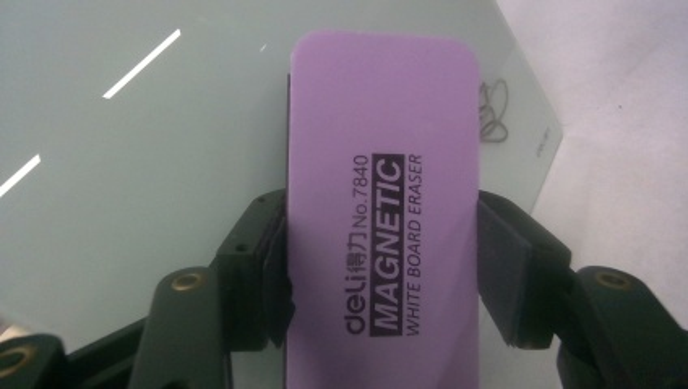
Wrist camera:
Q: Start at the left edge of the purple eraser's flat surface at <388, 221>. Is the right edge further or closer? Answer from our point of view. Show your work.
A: Normal (right, down, forward): (0.12, -0.09, -0.99)
Result: Further.
